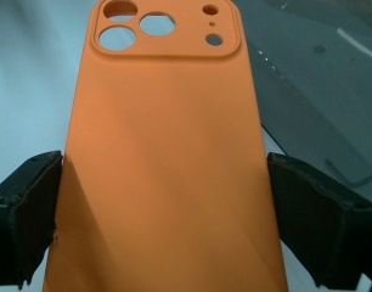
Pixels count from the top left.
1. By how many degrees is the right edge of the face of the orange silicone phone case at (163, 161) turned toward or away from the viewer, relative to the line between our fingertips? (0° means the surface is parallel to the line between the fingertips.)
Toward by 3°.
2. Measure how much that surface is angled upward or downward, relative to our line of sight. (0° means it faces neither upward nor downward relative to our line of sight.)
Up by 21°.
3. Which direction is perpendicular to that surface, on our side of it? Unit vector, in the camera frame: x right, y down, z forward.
(0.12, -0.41, -0.90)
